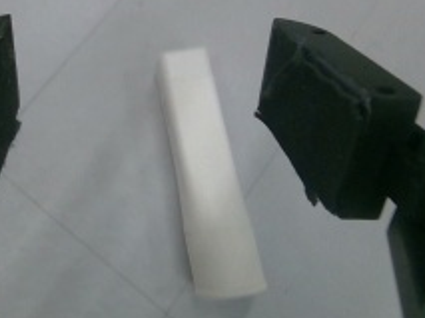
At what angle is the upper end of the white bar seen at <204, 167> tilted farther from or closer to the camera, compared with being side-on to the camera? 5° farther
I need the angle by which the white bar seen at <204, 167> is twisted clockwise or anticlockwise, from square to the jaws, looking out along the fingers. 11° anticlockwise
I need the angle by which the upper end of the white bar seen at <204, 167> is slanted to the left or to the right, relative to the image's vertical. 12° left
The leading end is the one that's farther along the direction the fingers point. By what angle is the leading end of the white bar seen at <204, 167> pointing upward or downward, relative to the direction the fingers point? 56° up
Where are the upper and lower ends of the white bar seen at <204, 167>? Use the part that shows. <178, 50> and <232, 297>
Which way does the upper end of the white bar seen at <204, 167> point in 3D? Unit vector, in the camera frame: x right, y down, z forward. x=-0.20, y=-0.97, z=0.10
